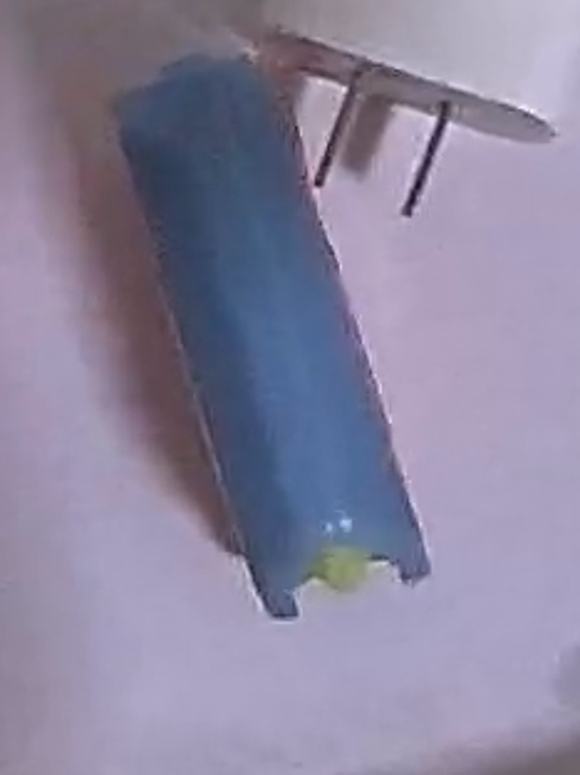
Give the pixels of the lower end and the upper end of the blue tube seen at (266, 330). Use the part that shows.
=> (346, 602) and (190, 55)
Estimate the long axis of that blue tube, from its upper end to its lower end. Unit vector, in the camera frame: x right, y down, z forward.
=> (0.26, 0.96, 0.05)
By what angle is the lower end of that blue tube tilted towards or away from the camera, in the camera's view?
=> 1 degree away
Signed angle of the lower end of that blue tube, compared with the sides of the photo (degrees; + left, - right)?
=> -16
